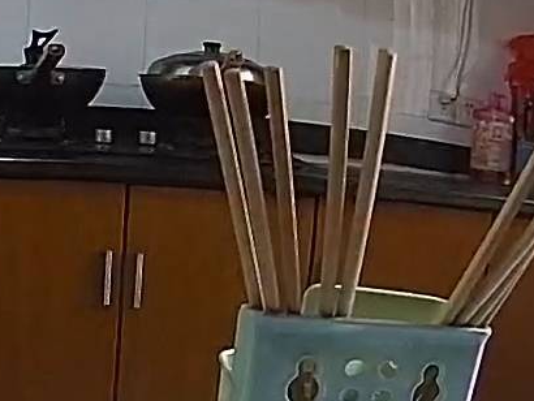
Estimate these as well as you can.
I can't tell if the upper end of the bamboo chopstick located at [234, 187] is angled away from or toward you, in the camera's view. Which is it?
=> toward
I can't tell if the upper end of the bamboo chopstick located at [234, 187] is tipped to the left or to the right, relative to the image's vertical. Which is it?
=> left
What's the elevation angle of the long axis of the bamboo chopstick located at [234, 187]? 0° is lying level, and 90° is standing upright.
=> 59 degrees
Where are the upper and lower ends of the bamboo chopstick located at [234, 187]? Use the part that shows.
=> [208, 67] and [257, 308]
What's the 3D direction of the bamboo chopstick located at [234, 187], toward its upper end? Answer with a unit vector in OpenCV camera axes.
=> x=-0.13, y=-0.84, z=-0.53
